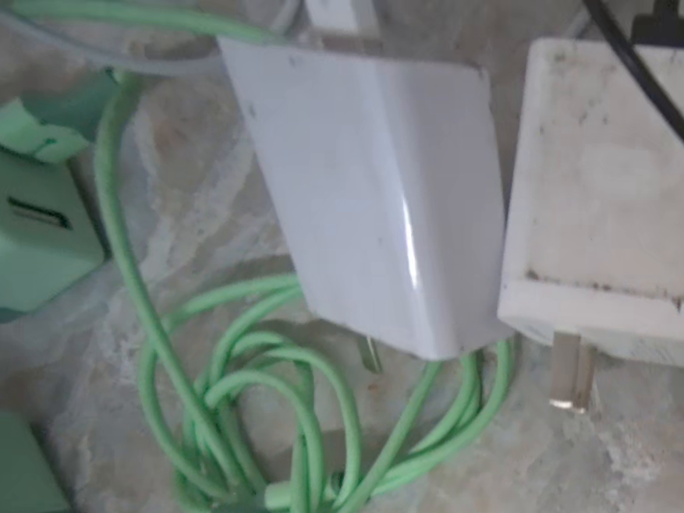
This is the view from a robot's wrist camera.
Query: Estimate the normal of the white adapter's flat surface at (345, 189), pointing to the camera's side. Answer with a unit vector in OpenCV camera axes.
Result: [-0.76, 0.30, -0.57]
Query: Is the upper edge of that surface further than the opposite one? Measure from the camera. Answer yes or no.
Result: no
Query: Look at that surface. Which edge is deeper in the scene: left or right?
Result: the left edge
